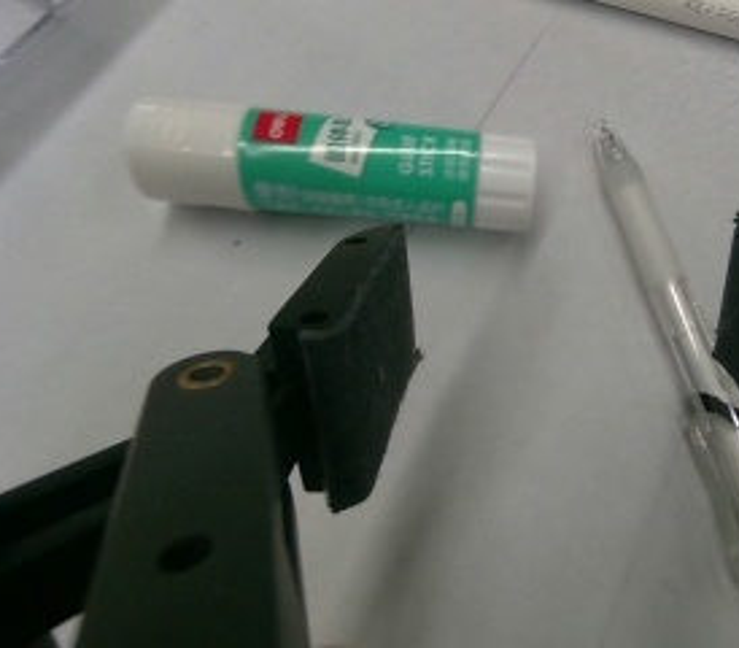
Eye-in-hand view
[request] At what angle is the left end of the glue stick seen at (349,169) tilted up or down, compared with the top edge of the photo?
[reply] 6 deg up
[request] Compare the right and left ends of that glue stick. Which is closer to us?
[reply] right
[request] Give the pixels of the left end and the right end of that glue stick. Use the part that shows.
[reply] (125,147) and (535,187)
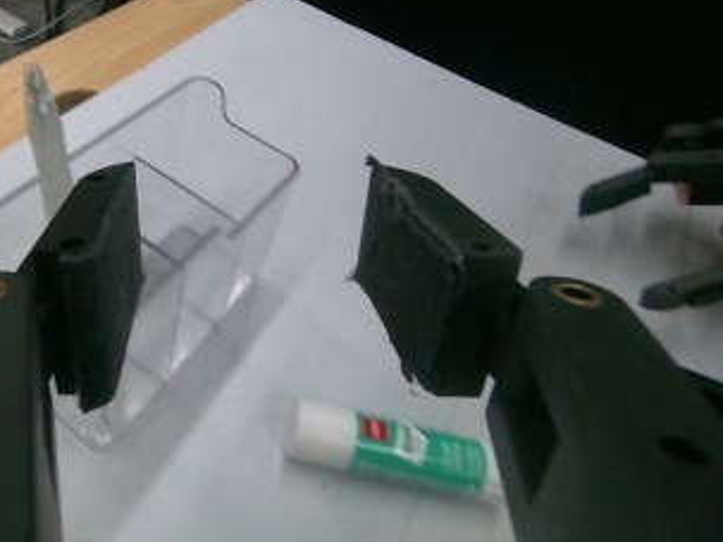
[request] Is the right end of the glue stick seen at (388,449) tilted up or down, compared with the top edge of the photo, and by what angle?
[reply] 13 deg down
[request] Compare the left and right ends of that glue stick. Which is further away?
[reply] right
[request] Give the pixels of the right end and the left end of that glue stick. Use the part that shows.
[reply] (503,476) and (287,426)
